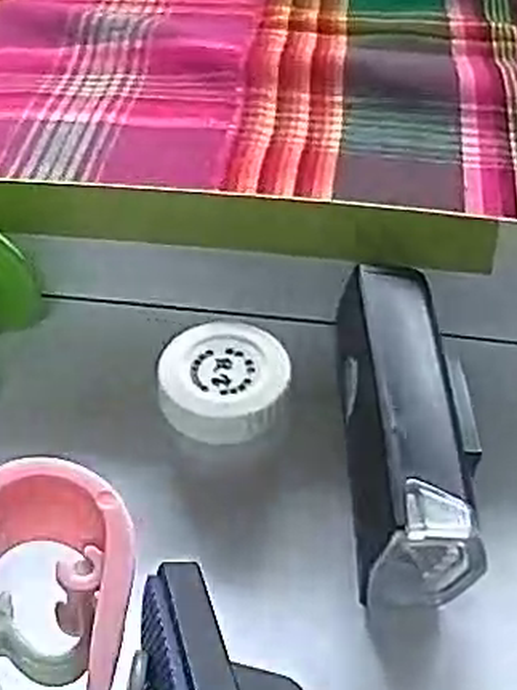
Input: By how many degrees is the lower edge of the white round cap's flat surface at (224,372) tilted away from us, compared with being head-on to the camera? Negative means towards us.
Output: -39
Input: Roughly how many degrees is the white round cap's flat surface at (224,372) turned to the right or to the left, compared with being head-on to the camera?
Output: Left by 2°.
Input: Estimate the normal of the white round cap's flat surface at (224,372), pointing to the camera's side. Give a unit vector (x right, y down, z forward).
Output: [0.00, -0.65, -0.76]
